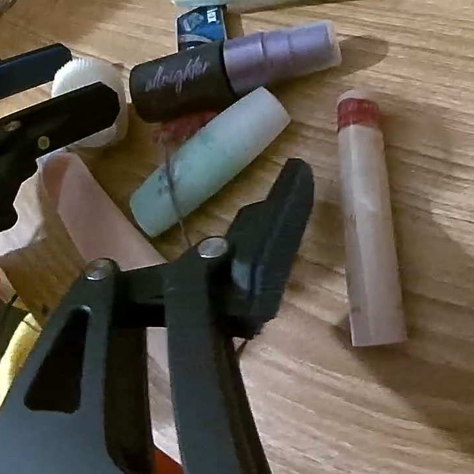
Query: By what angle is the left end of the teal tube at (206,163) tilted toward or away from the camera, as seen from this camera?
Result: Away by 7°
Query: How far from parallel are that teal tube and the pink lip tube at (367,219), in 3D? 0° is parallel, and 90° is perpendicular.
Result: 51°
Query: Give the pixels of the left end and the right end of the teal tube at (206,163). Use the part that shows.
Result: (136,224) and (279,102)
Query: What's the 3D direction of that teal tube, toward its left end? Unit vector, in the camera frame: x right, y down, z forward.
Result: [-0.74, 0.65, 0.17]
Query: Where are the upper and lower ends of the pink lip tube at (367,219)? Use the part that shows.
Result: (358,90) and (380,346)
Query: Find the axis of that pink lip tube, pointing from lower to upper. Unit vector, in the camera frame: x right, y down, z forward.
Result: [0.05, -0.98, 0.20]
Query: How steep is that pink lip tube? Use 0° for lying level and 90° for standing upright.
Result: 4°
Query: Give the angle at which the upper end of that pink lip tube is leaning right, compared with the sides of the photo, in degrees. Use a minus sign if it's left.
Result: -5
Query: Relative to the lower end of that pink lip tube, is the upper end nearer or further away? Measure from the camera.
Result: Further away
